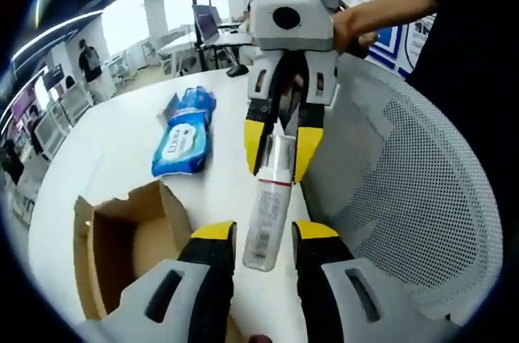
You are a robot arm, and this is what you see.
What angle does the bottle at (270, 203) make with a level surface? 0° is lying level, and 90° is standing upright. 29 degrees
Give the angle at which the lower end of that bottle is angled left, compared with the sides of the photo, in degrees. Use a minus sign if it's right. 10
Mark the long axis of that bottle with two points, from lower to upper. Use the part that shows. (257, 270) and (282, 135)
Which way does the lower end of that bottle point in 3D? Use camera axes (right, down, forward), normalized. (-0.18, 0.98, -0.12)
